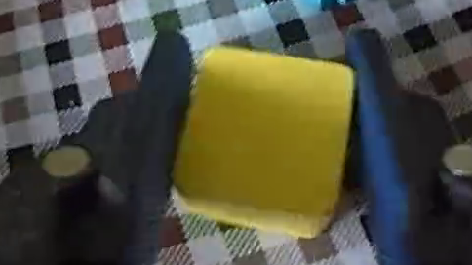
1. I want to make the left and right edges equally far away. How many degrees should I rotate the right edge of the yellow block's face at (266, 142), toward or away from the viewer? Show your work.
Normal (right, down, forward): x=-0.10, y=-0.19, z=-0.98
Result: turn it 3° away from the viewer
